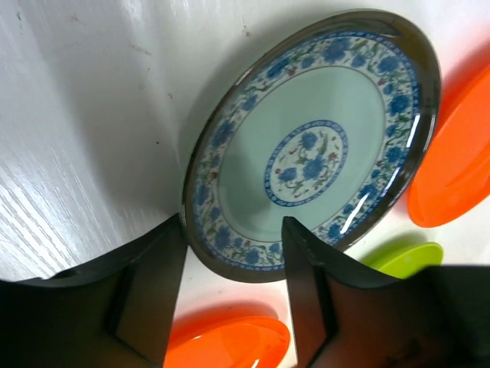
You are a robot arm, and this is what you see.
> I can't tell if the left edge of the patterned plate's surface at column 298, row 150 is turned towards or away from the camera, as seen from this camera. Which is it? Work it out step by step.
Normal (right, down, forward): x=0.41, y=0.55, z=-0.73
Result: towards
